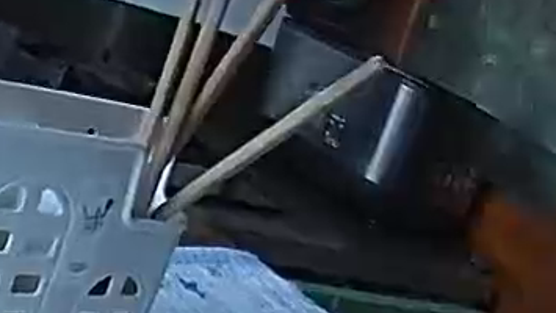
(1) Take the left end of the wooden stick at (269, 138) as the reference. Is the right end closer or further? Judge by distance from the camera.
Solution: Closer.
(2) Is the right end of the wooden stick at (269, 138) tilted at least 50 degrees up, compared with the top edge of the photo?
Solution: No.
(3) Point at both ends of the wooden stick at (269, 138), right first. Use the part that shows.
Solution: (382, 59) and (155, 218)
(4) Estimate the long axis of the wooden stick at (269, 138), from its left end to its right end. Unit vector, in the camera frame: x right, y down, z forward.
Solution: (0.81, -0.55, -0.22)
